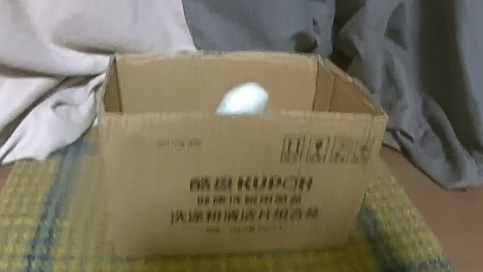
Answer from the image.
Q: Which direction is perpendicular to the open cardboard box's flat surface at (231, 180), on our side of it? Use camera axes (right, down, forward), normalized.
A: [0.18, 0.51, -0.84]
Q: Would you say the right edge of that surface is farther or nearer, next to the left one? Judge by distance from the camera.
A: farther
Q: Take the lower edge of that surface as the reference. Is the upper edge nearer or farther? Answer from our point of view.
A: nearer
